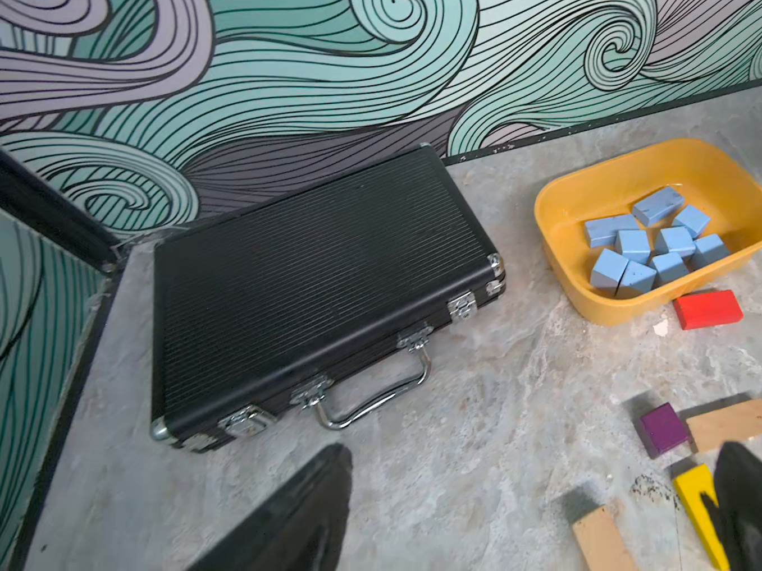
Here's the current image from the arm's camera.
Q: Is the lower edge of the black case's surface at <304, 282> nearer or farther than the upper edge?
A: nearer
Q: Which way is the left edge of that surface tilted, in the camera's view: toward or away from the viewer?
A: away from the viewer
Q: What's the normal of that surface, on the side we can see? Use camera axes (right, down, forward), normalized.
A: x=-0.30, y=-0.52, z=-0.80
